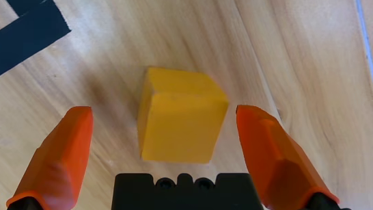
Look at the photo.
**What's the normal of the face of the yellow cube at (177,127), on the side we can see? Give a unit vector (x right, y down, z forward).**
x=0.20, y=0.42, z=-0.89

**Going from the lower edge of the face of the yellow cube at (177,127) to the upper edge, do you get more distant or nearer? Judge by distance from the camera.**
Nearer.

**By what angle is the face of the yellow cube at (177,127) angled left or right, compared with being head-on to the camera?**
11° right.

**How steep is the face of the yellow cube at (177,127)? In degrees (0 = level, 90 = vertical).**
1°.

